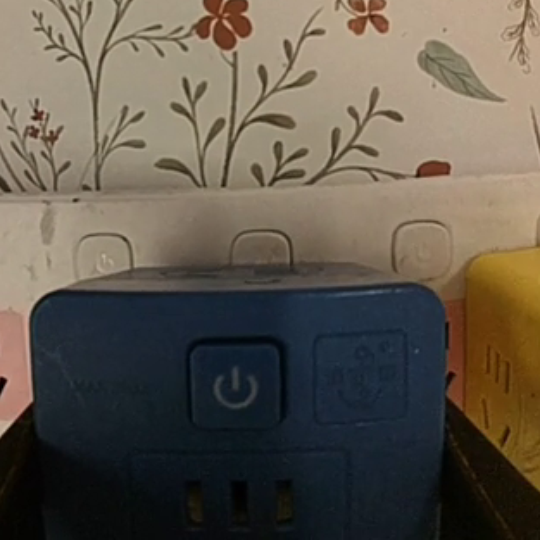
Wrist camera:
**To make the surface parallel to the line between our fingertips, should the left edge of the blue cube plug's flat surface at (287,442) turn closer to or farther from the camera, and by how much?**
Turn it closer to the camera by 2 degrees

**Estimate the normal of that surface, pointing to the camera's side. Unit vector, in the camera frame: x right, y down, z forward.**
(0.02, 0.04, -1.00)

